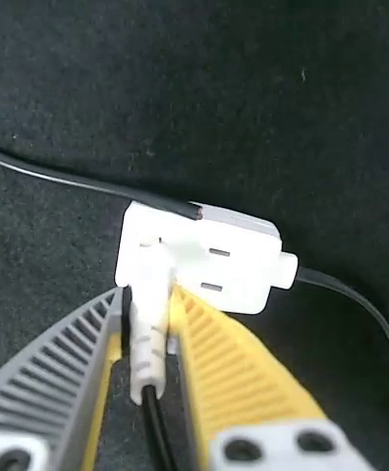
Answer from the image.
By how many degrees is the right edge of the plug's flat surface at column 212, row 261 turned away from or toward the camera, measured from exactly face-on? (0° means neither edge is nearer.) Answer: 5° away
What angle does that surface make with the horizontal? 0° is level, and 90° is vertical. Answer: 3°
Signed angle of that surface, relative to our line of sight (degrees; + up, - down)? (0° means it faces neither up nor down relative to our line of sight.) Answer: -19
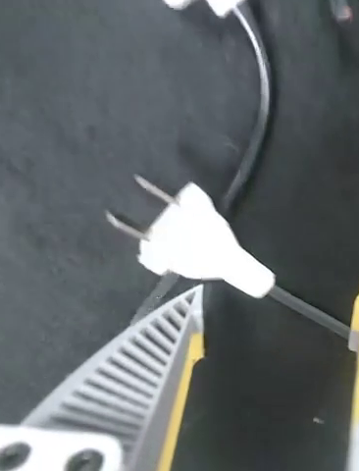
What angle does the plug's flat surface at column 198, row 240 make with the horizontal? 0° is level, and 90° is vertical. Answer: 5°
